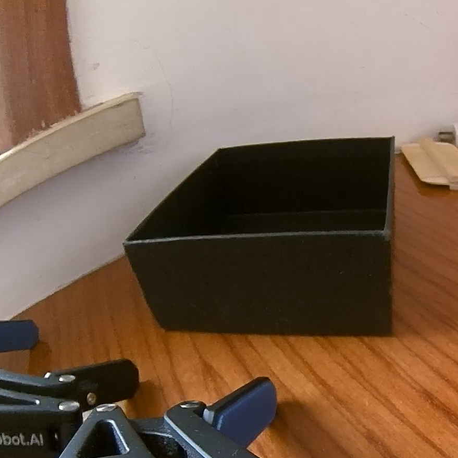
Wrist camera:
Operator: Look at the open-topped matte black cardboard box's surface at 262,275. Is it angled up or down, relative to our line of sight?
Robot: Down
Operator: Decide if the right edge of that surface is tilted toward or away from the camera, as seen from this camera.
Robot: Toward
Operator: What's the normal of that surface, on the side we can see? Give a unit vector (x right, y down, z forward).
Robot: [-0.36, 0.50, -0.79]
